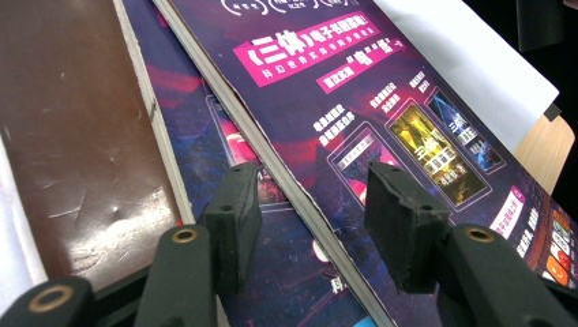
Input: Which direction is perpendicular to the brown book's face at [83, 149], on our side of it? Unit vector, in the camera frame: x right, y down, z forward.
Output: (0.39, -0.49, -0.78)
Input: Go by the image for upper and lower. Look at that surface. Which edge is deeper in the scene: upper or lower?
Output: Upper.
